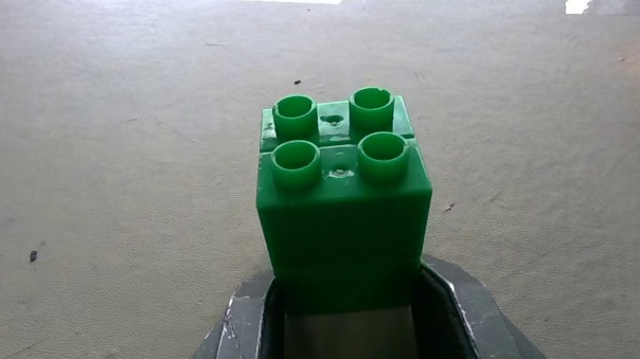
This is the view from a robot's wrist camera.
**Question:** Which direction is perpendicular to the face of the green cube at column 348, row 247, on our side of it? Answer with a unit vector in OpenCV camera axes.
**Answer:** x=0.02, y=0.53, z=-0.85

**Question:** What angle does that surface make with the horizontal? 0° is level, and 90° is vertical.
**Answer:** 83°

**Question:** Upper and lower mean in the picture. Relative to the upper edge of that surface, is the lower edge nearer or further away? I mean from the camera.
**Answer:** further away

